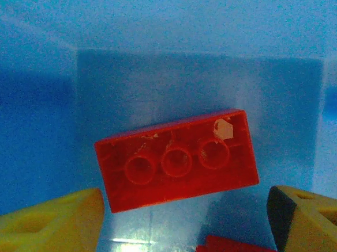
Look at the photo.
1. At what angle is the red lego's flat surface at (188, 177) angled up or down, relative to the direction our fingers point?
23° up
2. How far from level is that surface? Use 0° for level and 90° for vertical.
1°
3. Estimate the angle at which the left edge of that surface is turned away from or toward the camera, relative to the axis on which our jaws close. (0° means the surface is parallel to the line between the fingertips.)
1° away
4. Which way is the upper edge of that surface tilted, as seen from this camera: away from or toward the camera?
Toward
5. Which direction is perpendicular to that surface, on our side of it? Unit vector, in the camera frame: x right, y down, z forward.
[-0.08, 0.11, -0.99]
